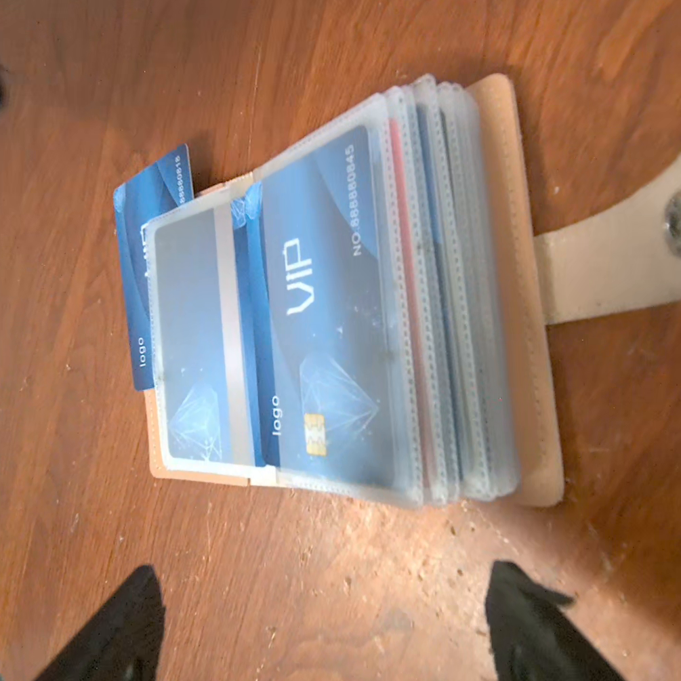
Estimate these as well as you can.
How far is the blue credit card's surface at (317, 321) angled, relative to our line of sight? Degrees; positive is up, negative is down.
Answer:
4
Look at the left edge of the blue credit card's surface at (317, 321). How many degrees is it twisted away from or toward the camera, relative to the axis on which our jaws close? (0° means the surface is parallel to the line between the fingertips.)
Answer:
41 deg away from the camera
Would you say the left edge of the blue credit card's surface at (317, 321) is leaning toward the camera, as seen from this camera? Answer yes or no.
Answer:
no
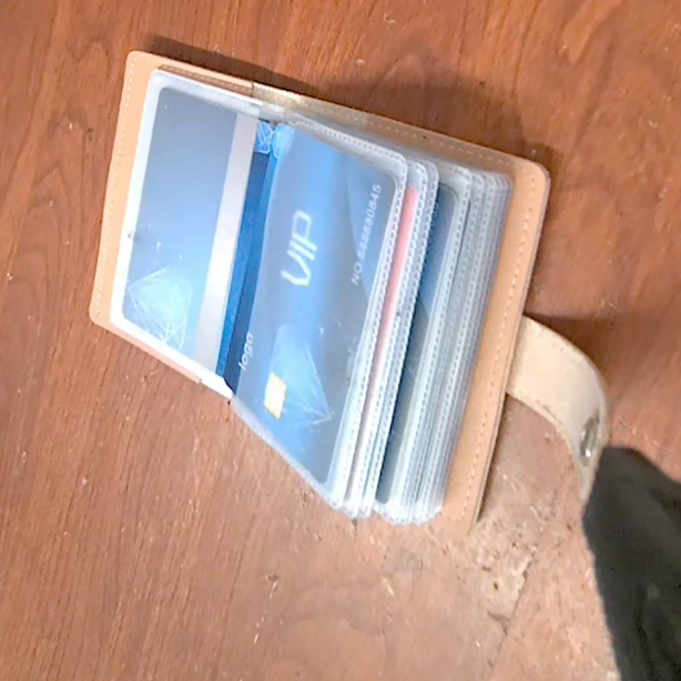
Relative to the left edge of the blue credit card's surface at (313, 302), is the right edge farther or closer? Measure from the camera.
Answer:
closer
